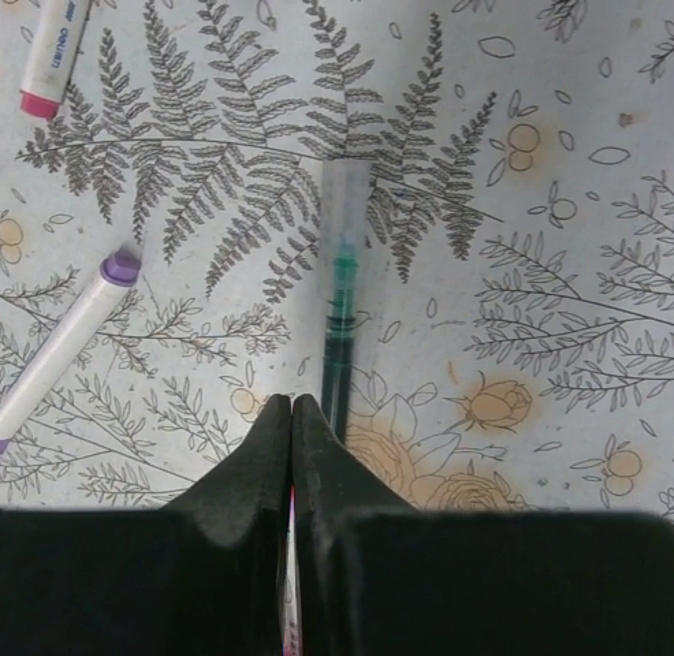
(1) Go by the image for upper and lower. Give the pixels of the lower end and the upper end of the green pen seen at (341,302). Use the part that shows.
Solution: (334,441) and (348,160)
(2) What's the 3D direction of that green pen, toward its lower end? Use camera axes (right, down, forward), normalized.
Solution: [-0.05, 0.97, 0.25]
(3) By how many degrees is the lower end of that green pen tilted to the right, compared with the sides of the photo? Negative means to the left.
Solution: -3
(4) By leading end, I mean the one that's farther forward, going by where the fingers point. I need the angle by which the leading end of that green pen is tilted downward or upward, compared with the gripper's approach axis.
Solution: upward by 55°
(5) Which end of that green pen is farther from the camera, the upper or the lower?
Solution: the lower end
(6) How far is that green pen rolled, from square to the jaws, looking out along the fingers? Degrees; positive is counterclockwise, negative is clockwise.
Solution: -3
